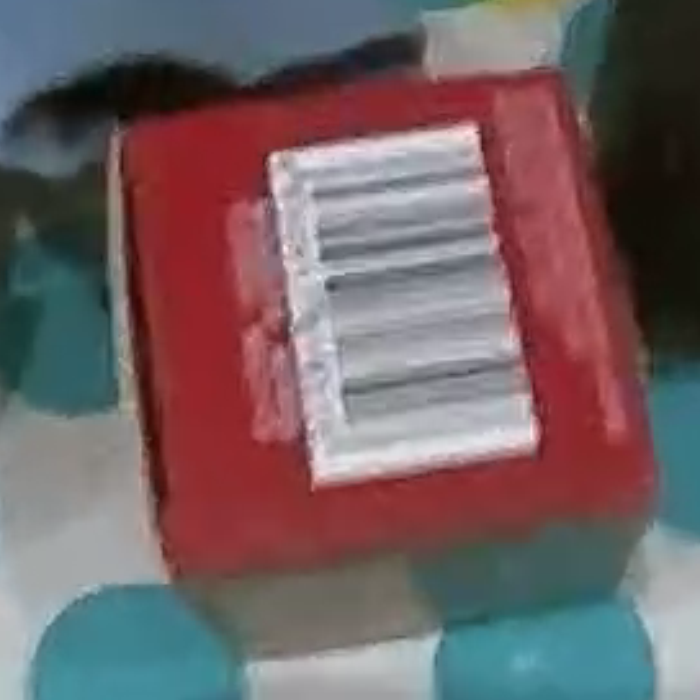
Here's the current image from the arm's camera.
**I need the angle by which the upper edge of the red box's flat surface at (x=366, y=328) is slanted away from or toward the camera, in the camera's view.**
19° away from the camera

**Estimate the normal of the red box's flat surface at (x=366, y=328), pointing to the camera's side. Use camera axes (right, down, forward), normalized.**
x=-0.02, y=-0.32, z=-0.95

